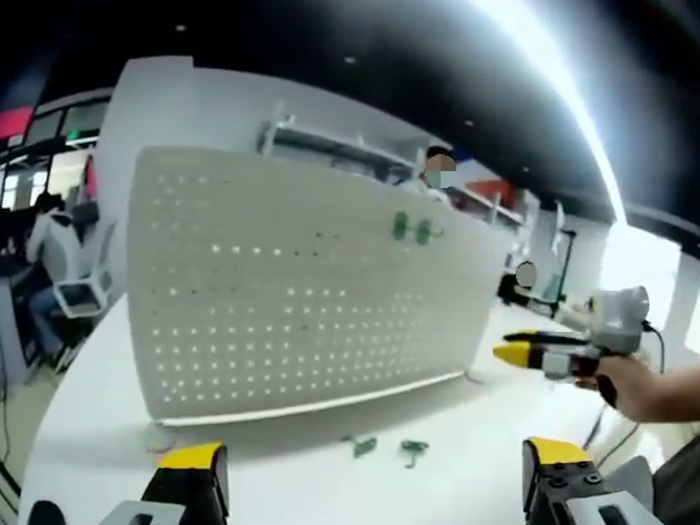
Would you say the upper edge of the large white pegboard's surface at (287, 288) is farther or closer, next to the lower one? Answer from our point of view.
Closer
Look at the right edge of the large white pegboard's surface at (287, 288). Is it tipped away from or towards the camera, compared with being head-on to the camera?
Away from the camera
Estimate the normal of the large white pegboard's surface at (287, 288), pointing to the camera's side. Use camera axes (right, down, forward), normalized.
[0.48, 0.21, -0.85]
